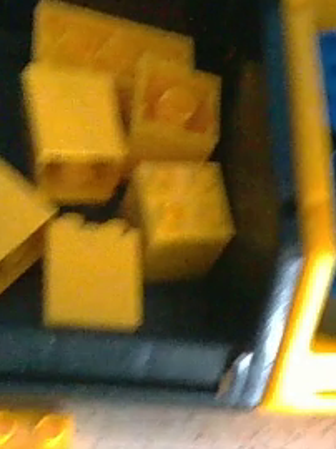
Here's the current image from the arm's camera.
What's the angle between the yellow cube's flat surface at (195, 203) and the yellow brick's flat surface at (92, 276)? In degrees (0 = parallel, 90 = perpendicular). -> 6°
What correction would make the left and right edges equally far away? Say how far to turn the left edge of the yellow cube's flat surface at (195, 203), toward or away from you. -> Turn it 16° away from me
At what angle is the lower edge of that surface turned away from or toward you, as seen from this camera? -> 26° toward me
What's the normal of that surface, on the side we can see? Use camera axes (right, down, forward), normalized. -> [0.21, -0.40, -0.89]
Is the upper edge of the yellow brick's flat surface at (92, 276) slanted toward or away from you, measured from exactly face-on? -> Away from me
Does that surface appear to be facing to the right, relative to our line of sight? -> Yes
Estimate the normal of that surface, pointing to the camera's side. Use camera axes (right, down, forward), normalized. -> [0.25, -0.49, -0.84]
